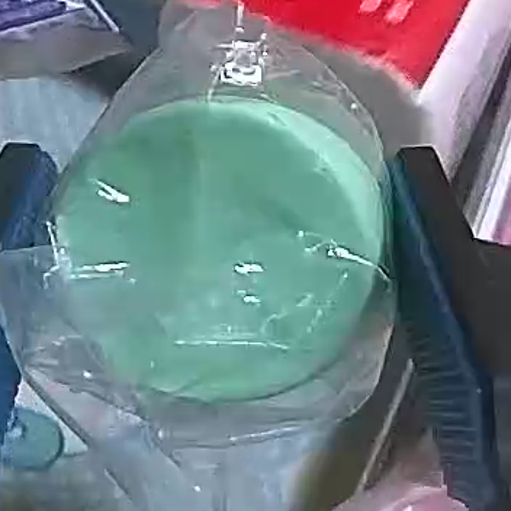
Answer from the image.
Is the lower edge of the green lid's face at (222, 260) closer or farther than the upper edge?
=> closer
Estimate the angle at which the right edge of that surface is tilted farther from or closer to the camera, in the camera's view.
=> 1° farther from the camera
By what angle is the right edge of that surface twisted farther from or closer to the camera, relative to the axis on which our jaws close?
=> 1° farther from the camera
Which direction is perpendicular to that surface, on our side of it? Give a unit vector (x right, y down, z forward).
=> [0.06, -0.15, -0.99]
